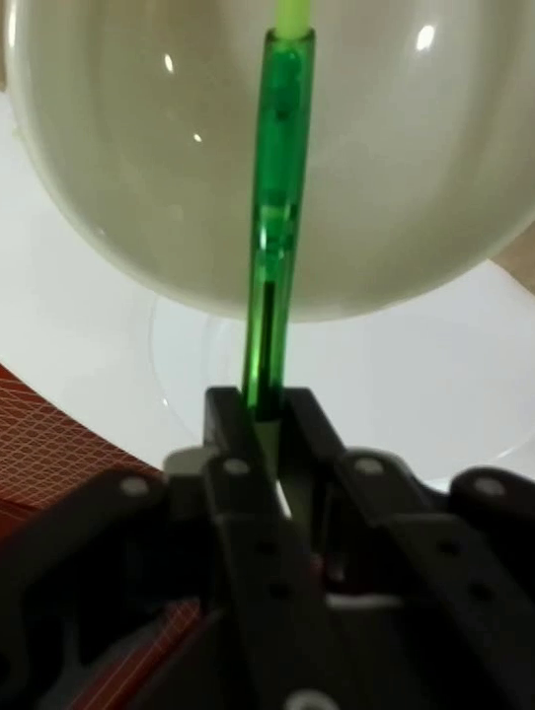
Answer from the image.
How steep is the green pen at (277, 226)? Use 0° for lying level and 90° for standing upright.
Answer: 16°
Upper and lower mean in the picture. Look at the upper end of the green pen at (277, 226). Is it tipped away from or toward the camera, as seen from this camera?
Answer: toward
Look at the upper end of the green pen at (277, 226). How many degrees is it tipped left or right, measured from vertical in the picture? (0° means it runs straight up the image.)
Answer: right by 5°
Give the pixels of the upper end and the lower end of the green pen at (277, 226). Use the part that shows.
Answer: (298, 0) and (258, 428)
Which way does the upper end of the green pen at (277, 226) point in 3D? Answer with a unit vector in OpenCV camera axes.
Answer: [0.08, -0.90, -0.43]
